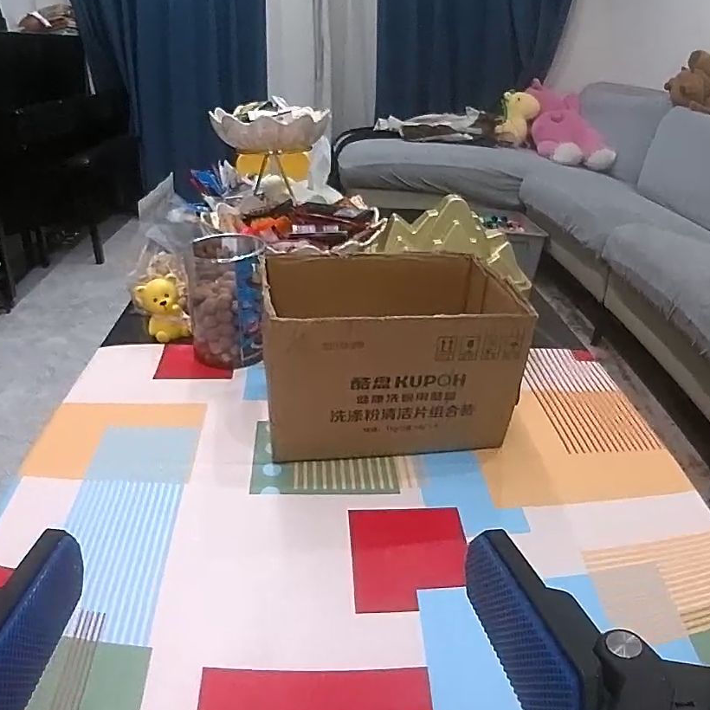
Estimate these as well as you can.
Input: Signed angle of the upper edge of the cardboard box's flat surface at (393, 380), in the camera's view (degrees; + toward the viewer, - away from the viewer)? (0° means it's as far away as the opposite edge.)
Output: 36
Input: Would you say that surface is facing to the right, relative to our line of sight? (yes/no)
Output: yes
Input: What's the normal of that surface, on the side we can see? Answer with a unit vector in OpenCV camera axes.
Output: (0.17, 0.53, -0.83)
